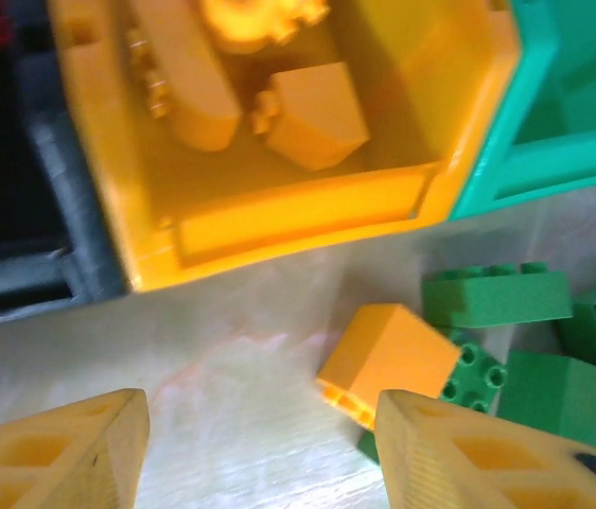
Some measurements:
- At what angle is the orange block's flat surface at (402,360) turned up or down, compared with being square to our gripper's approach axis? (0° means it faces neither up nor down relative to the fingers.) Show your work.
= Normal (right, down, forward): [0.29, -0.13, -0.95]
Fingers: [-0.07, -0.49, 0.87]
Result: Up by 37 degrees.
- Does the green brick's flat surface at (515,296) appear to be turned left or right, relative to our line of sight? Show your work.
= Normal (right, down, forward): [0.30, -0.12, -0.95]
Result: Right.
